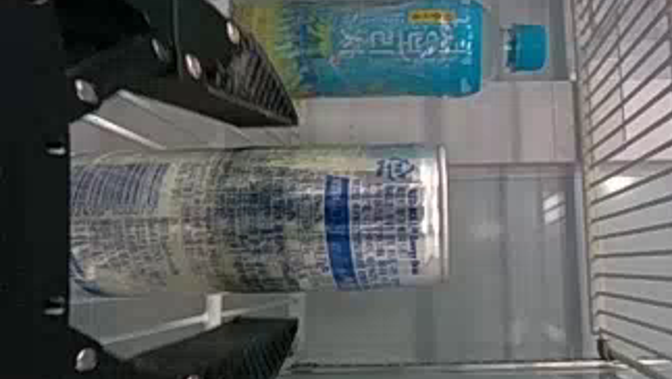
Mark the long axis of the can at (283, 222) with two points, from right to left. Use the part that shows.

(447, 218) and (71, 228)

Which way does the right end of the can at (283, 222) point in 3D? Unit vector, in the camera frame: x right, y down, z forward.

x=0.98, y=-0.03, z=-0.20

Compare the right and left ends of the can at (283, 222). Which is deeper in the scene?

the left end

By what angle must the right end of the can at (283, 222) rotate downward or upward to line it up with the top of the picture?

turn it 2 deg downward

